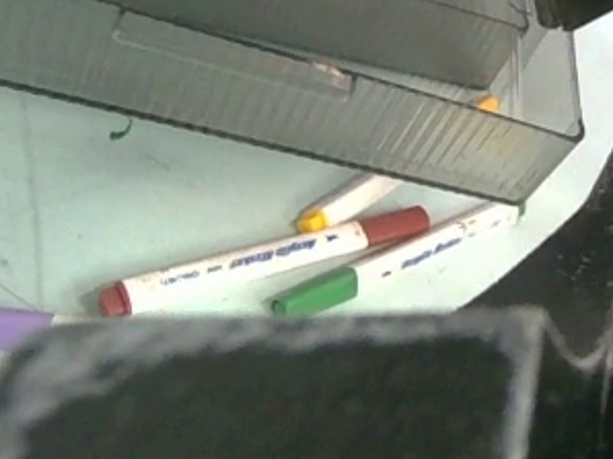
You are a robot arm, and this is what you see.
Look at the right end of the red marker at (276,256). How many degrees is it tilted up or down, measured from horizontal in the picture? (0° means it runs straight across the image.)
up by 14°

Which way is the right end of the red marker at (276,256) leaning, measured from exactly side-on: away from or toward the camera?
away

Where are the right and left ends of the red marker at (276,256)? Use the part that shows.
(428,217) and (98,301)

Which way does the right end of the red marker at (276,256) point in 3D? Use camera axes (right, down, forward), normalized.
x=0.89, y=-0.20, z=0.41

